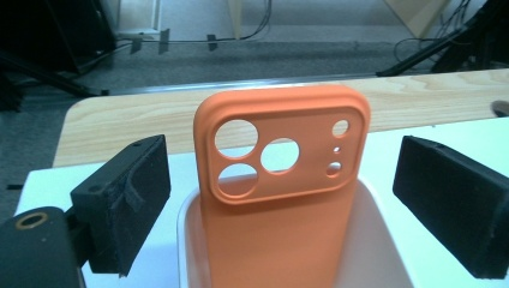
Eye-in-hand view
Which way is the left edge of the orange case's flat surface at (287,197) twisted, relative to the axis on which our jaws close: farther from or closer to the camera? Closer
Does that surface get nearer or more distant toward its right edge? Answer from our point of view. More distant
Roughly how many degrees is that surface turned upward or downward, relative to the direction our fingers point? Down by 11°
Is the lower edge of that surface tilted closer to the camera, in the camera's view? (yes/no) No
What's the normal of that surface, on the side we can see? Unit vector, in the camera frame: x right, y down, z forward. [0.20, 0.48, -0.85]
